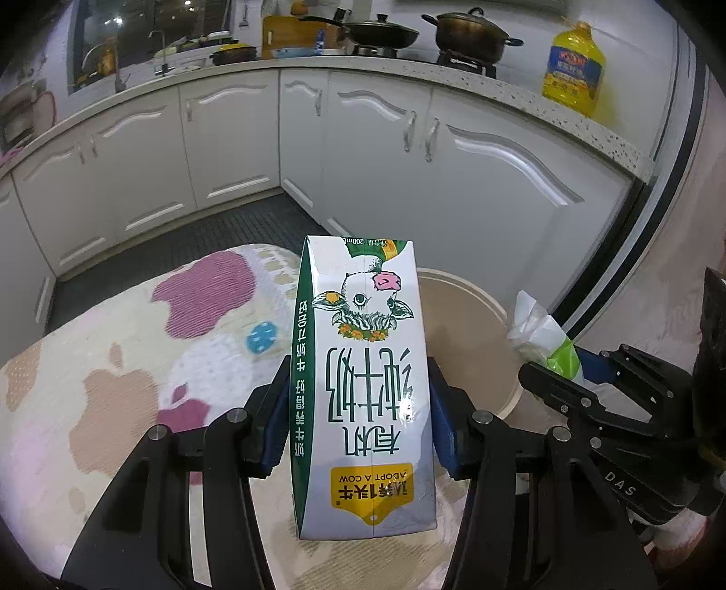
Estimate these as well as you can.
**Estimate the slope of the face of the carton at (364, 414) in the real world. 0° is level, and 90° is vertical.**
20 degrees

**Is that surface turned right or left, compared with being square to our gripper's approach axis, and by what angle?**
Right by 10 degrees

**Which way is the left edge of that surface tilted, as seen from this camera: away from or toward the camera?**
Toward the camera

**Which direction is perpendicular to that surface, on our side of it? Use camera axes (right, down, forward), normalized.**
x=0.16, y=-0.41, z=-0.90

